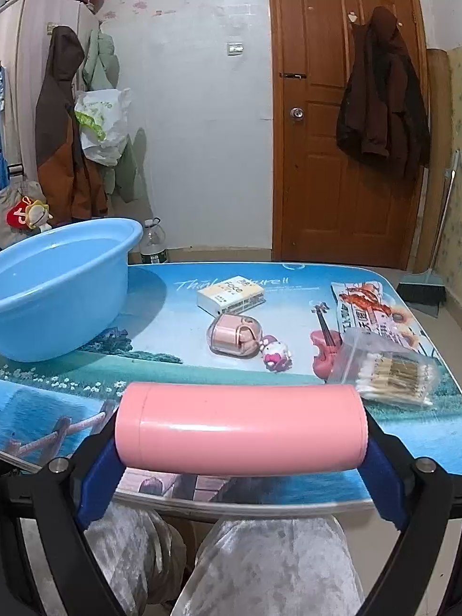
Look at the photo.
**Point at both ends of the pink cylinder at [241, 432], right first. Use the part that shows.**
[367, 425] and [115, 425]

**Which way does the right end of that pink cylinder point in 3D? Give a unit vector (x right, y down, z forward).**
(1.00, 0.01, -0.01)

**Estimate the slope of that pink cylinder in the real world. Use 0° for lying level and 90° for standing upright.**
2 degrees

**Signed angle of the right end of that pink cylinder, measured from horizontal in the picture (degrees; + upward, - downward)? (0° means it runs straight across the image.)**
0

